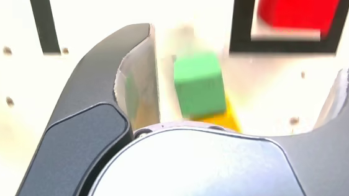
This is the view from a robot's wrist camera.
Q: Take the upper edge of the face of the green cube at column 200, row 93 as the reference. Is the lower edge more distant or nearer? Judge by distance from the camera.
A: More distant.
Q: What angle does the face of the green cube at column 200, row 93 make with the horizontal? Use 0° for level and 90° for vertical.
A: 1 degree.
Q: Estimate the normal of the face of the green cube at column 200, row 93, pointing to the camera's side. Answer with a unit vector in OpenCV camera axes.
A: [0.00, 0.57, -0.82]
